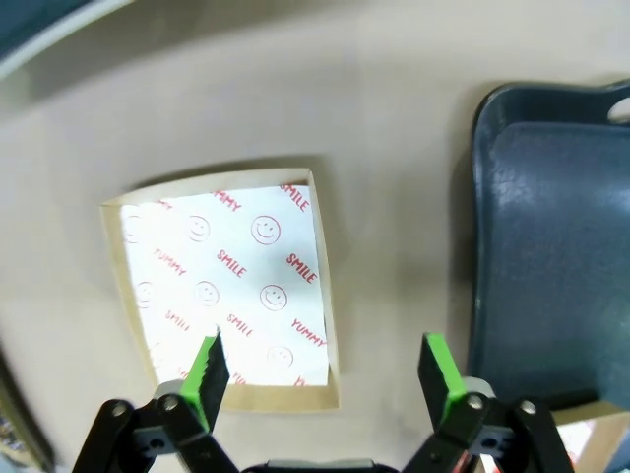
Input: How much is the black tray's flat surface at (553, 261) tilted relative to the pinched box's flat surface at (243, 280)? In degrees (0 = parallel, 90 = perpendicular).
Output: 2 degrees.
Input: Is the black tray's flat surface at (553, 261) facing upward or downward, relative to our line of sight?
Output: Downward.
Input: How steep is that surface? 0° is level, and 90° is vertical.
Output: 1 degree.
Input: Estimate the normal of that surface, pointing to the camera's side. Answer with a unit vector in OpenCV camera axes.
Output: (-0.13, 0.24, -0.96)
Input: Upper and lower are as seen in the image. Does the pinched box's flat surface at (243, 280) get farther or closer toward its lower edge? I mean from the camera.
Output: Farther.
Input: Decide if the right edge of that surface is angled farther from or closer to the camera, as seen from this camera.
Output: Closer to the camera.
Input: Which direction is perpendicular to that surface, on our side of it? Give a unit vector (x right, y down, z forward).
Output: (-0.11, 0.27, -0.96)
